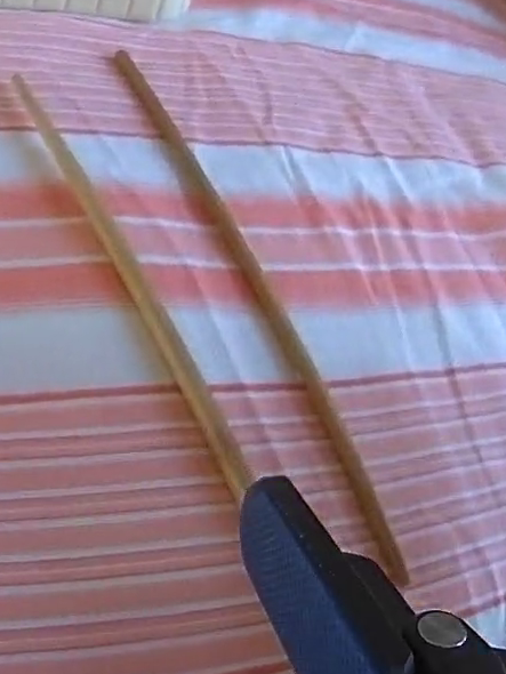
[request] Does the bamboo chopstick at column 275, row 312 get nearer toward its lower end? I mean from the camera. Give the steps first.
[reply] Ends: lower column 405, row 586; upper column 117, row 51
Axis, upper to lower (right, down, forward): (0.43, 0.82, -0.38)
Result: yes
